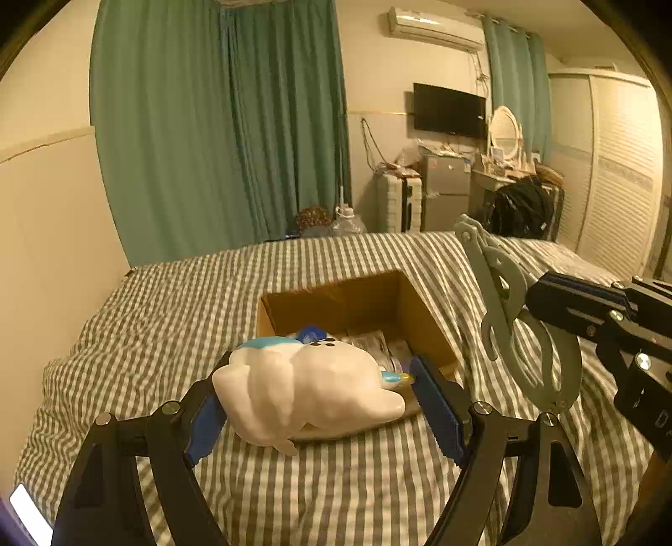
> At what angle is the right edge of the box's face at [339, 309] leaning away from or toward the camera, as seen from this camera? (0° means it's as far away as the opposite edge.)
16° away
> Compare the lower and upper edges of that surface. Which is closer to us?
upper
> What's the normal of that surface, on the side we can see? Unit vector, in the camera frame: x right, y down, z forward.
x=0.21, y=0.48, z=-0.85
